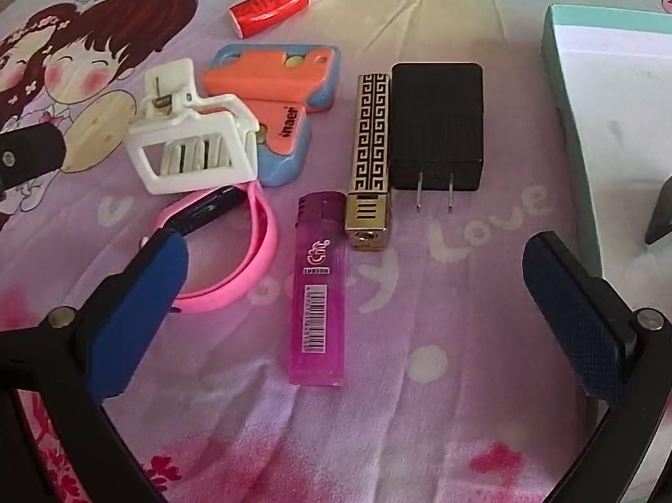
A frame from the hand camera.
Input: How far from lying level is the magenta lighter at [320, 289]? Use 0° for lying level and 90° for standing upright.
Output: 1 deg
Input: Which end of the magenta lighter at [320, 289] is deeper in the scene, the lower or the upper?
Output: upper
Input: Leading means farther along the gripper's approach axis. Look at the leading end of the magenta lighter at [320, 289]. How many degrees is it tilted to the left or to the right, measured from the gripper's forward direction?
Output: left by 2 deg
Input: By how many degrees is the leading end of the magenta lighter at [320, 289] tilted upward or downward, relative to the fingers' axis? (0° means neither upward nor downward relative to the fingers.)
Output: up by 33 deg
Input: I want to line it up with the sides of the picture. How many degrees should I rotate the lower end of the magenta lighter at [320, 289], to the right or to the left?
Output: turn it right by 1 deg
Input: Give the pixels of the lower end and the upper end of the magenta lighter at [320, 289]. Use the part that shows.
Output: [319, 385] and [321, 191]
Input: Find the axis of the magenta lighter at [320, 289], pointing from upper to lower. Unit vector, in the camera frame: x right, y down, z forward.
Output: (0.00, 0.92, -0.39)
